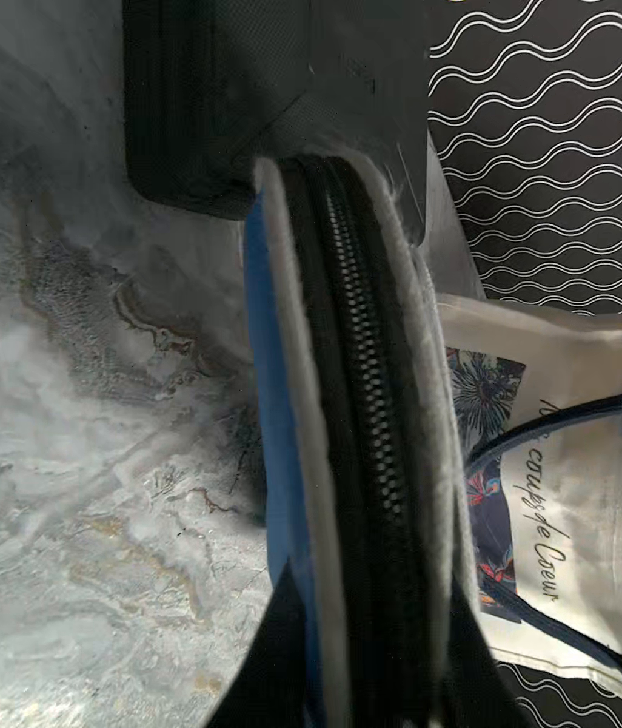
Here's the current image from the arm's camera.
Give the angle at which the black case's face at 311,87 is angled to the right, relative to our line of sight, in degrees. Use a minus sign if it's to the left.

51

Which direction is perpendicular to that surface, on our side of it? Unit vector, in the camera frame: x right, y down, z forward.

(0.75, 0.09, -0.66)

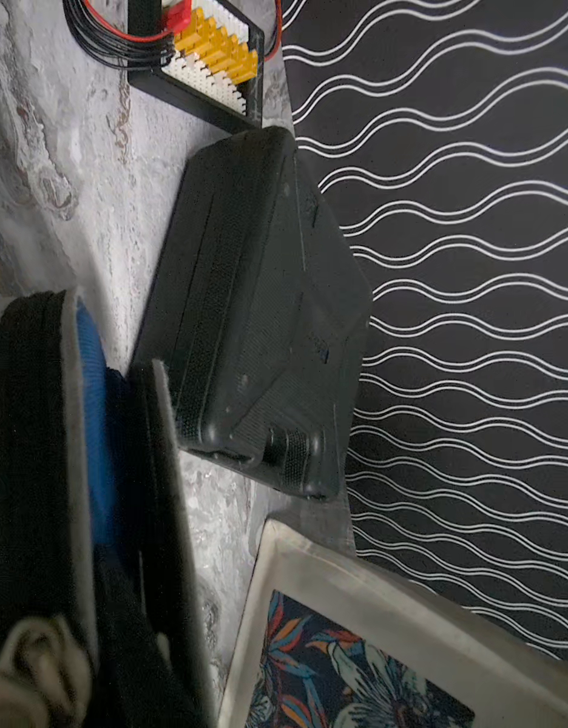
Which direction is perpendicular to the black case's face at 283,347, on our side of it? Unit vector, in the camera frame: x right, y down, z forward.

(0.92, 0.06, -0.38)

